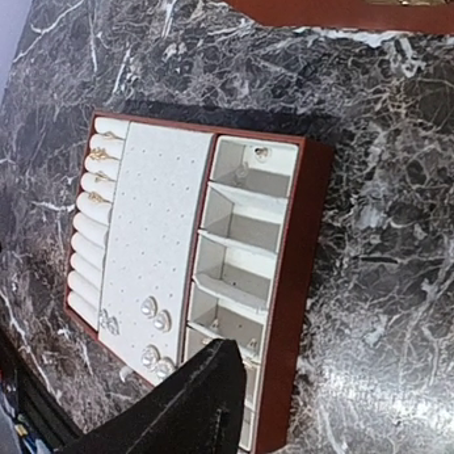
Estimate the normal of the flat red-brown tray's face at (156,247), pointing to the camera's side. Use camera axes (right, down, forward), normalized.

(-0.72, -0.06, -0.69)

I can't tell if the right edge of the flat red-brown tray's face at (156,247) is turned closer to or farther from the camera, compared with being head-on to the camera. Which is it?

closer

